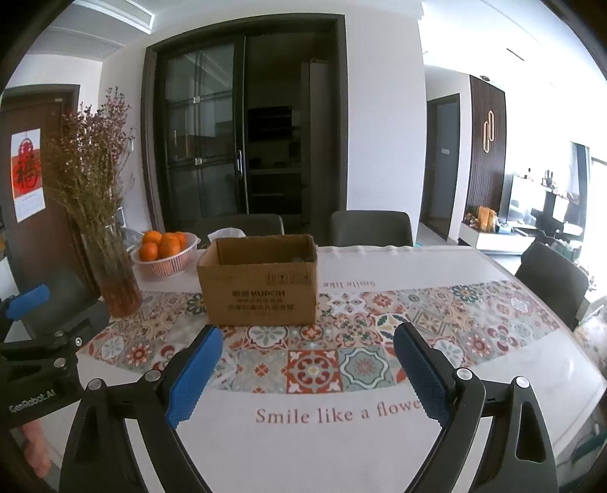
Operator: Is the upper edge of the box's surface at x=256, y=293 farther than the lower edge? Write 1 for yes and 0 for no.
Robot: 0
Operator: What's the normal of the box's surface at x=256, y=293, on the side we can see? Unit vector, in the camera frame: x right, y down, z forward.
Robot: x=0.05, y=0.42, z=-0.90
